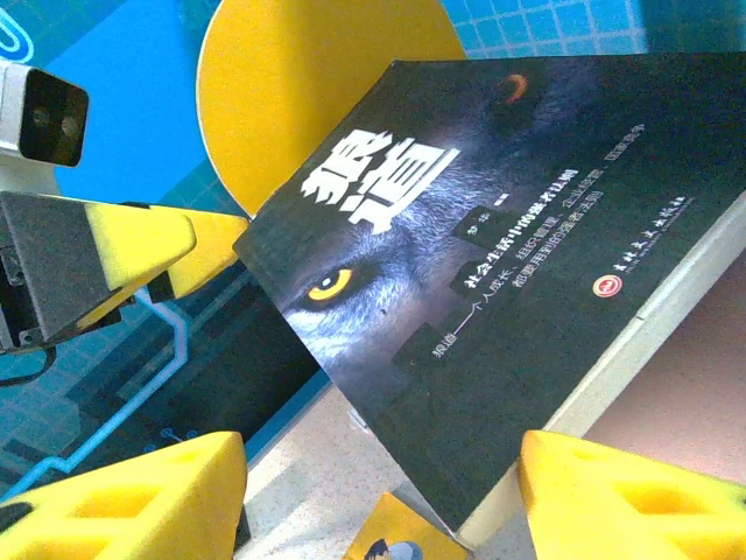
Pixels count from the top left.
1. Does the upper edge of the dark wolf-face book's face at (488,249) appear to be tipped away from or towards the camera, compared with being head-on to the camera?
away from the camera
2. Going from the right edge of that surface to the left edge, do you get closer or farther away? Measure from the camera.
farther away
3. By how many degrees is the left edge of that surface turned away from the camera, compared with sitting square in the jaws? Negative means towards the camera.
34
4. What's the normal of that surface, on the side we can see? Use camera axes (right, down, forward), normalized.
[-0.57, -0.58, -0.58]
